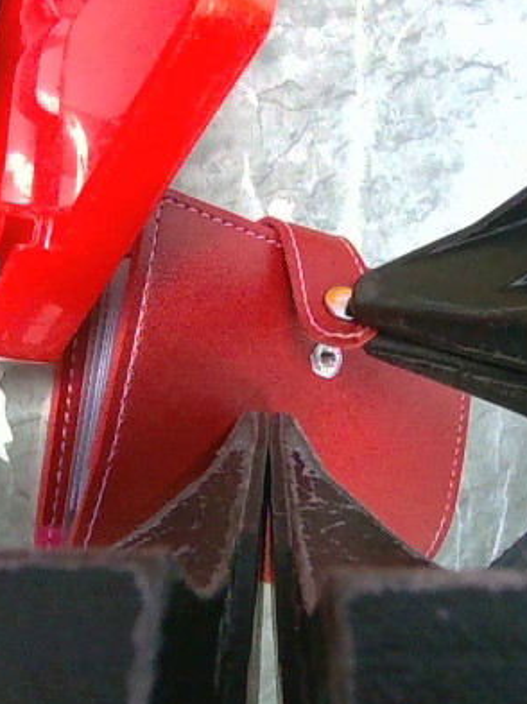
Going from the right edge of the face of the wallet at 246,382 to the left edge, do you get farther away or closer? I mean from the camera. Closer.
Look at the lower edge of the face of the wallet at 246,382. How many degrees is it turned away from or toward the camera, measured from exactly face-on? Away by 2 deg.
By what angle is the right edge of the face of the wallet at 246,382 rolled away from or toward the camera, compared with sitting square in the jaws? Away by 38 deg.
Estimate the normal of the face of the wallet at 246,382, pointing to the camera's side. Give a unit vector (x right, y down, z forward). (0.58, -0.01, -0.82)
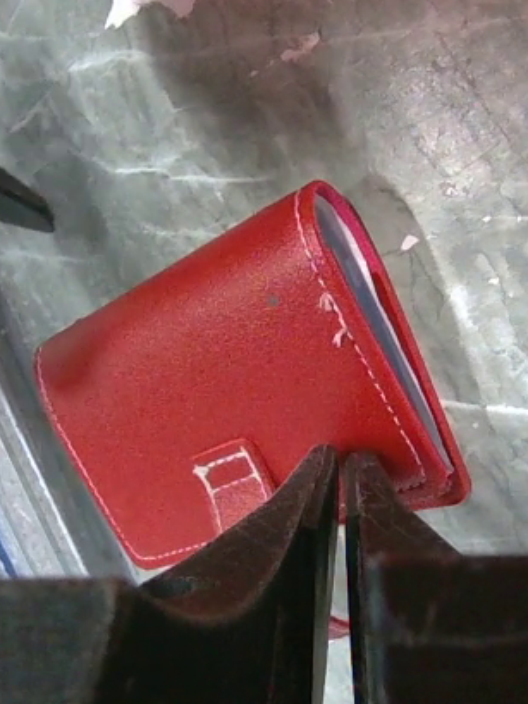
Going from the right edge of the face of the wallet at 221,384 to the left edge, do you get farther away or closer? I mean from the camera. Farther away.
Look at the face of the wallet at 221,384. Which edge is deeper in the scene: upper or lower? Lower.
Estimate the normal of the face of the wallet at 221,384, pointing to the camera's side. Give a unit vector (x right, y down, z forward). (-0.53, 0.31, -0.79)
